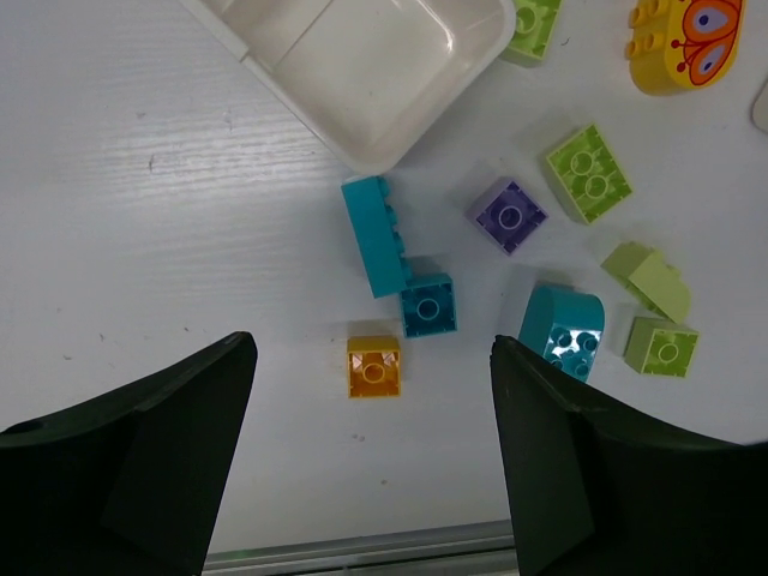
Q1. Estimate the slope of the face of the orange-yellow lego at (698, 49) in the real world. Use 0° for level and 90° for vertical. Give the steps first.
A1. Normal (right, down, forward): [0.06, 0.26, -0.96]
Up: [0.07, 0.27, -0.96]
Result: 1 degree

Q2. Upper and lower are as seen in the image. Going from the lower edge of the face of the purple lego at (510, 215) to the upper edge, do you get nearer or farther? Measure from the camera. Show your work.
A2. Normal (right, down, forward): [-0.03, 0.33, -0.94]
Result: nearer

